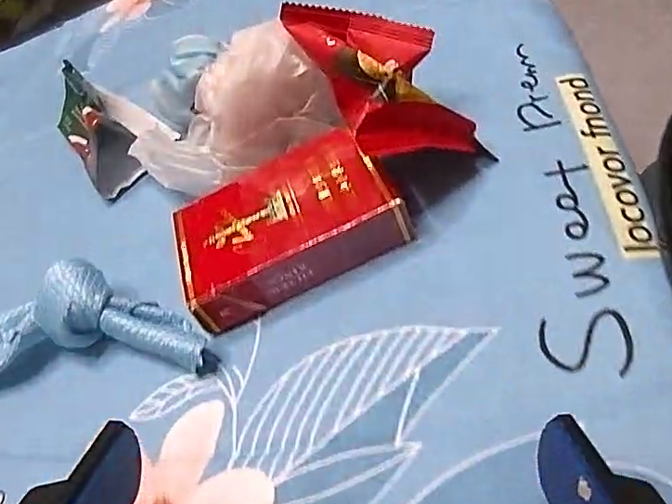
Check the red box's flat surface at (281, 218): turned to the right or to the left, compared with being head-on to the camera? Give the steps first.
Normal (right, down, forward): (-0.33, -0.57, -0.75)
Result: left
